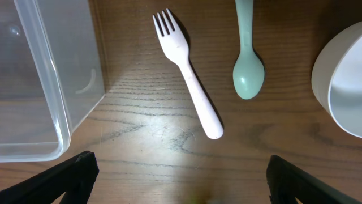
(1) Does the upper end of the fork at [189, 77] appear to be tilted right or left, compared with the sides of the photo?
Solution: Left.
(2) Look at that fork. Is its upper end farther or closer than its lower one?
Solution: Closer.
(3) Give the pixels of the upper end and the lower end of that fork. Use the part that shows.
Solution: [159, 11] and [218, 138]
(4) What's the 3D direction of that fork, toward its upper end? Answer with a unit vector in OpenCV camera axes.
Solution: (-0.42, -0.82, -0.38)
